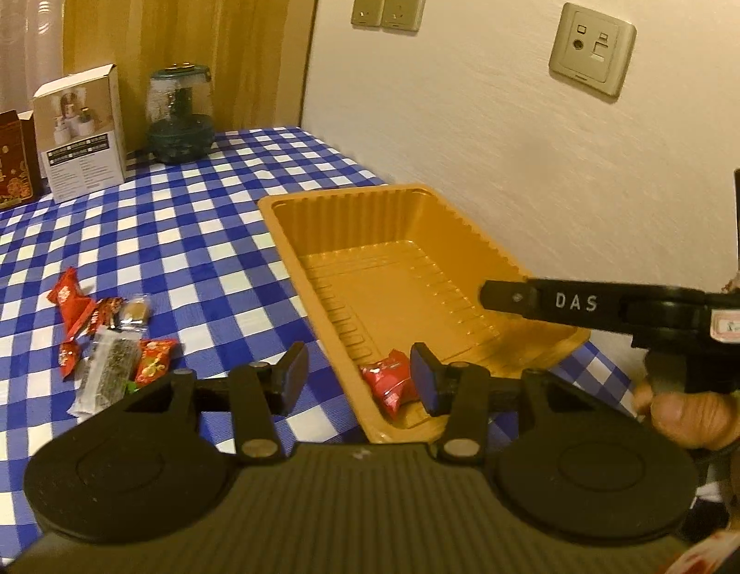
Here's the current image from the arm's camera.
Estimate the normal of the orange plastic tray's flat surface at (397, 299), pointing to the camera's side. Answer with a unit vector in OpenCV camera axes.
[0.16, -0.74, -0.66]

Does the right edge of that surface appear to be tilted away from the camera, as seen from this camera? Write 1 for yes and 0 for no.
1

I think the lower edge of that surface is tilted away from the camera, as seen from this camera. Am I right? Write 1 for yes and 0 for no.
0

